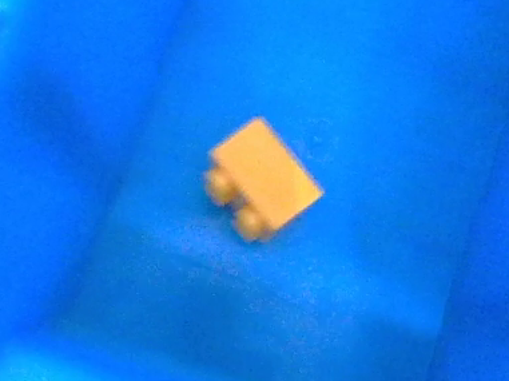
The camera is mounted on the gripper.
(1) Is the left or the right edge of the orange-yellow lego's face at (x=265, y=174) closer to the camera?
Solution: Left.
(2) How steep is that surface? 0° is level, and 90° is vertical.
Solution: 1°.
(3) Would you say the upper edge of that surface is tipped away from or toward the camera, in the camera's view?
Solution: Away.
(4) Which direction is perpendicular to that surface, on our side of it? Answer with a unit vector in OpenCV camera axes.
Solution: [0.12, -0.22, -0.97]
